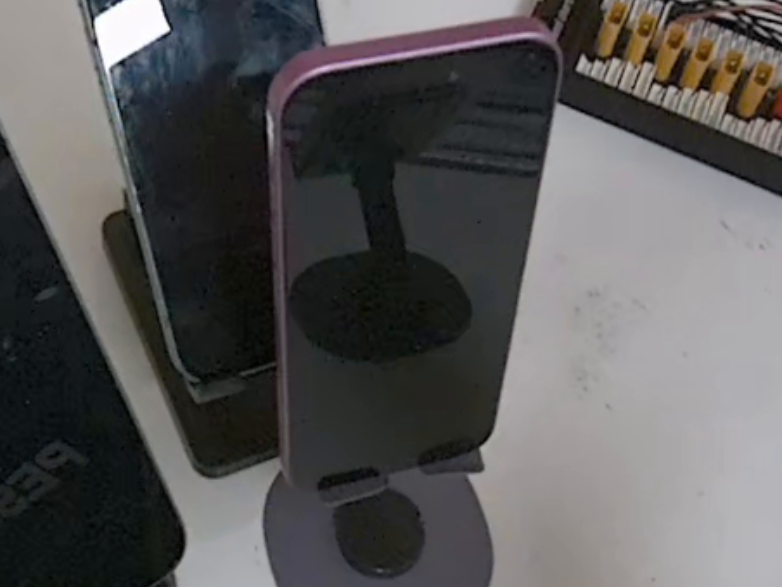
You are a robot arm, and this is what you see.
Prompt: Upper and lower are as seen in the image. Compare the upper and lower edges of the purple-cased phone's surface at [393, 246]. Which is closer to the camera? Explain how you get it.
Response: Normal (right, down, forward): (0.33, 0.67, -0.66)
Result: the upper edge

